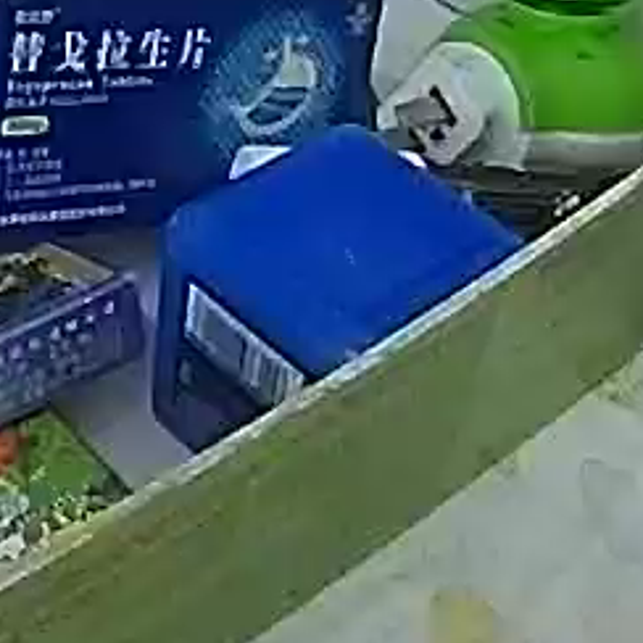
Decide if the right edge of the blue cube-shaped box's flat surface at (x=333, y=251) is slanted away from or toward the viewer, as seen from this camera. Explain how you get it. Normal (right, down, forward): [0.10, -0.68, -0.73]
Result: Away from the viewer.
